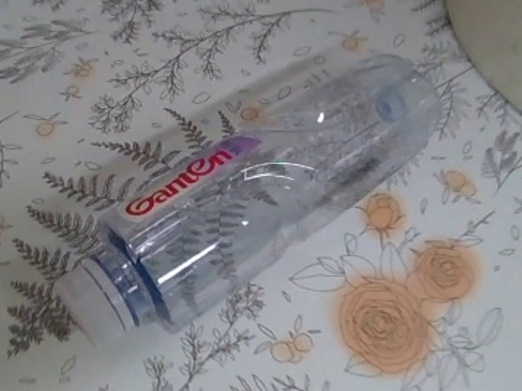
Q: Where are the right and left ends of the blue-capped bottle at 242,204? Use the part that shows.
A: 426,76 and 75,321
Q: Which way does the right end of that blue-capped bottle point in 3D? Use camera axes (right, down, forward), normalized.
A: [0.75, -0.53, 0.39]
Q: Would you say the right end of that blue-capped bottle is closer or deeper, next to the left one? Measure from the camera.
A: Deeper.
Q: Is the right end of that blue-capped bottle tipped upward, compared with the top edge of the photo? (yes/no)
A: Yes.
